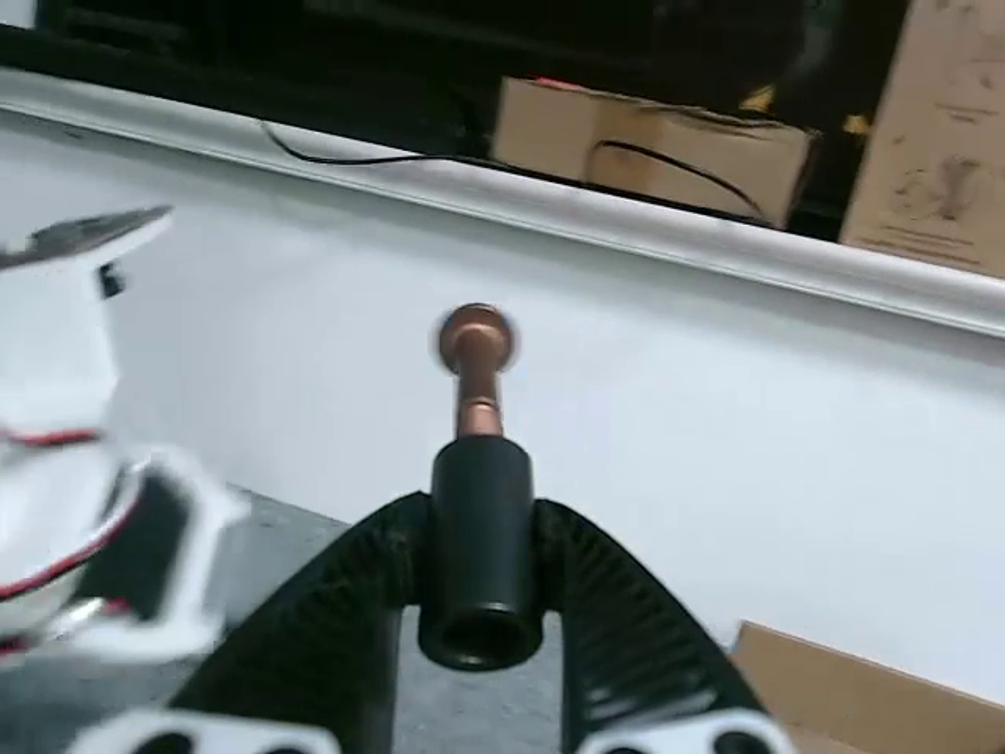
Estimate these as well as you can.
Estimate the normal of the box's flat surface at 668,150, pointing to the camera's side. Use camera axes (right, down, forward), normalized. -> (-0.26, 0.11, -0.96)
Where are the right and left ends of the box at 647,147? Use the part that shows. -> 804,183 and 498,113
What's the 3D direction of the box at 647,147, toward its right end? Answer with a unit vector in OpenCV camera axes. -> (0.93, 0.29, -0.21)
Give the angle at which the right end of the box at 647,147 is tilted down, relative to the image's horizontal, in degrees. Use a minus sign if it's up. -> 13
